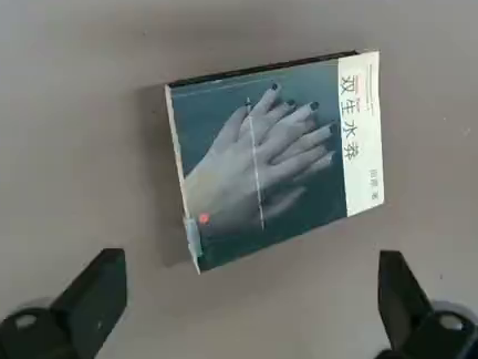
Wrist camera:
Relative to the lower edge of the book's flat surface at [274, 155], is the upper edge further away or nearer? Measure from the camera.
nearer
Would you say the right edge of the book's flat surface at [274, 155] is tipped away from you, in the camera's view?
yes
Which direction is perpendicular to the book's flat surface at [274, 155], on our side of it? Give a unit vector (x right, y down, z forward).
(0.42, 0.30, -0.86)
